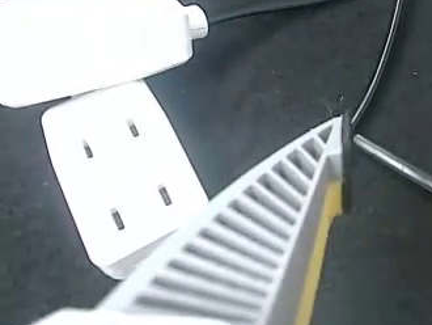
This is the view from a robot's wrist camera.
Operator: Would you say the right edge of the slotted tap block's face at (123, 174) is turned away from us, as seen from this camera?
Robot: no
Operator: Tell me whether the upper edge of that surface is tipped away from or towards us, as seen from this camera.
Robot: away from us
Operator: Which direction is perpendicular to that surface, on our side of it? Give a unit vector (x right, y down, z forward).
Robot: [-0.14, -0.33, -0.94]
